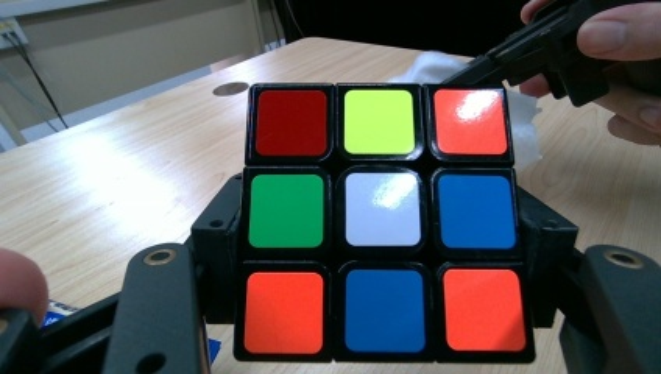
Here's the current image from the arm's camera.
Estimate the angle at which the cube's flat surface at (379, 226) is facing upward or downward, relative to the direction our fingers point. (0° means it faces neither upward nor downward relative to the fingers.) 28 deg up
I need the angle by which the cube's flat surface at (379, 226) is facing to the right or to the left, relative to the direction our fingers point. 4 deg left
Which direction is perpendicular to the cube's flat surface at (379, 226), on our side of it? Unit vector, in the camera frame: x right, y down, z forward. [-0.06, -0.16, -0.99]
